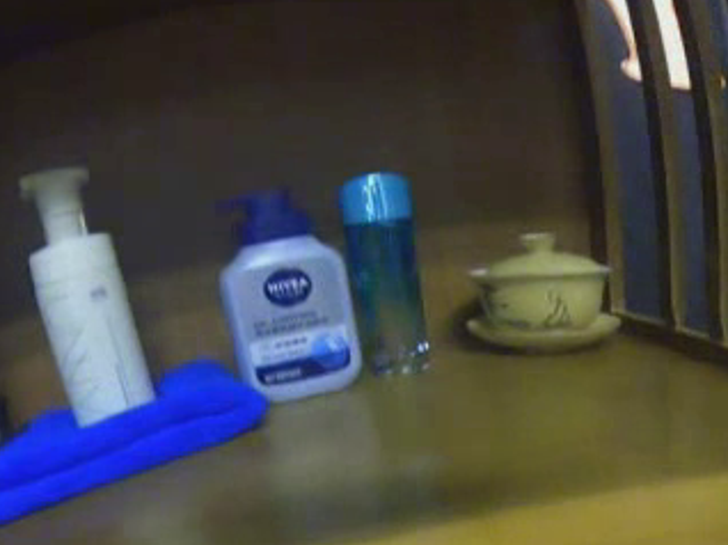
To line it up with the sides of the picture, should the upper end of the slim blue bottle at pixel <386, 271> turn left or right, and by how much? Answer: turn it right by 9 degrees
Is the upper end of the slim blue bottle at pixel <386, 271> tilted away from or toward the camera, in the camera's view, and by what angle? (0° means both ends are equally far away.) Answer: toward by 9 degrees
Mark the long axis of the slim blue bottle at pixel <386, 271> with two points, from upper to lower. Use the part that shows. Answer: <370, 173> and <403, 374>
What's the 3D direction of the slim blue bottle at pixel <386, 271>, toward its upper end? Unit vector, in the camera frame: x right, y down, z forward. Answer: x=-0.16, y=-0.98, z=-0.15
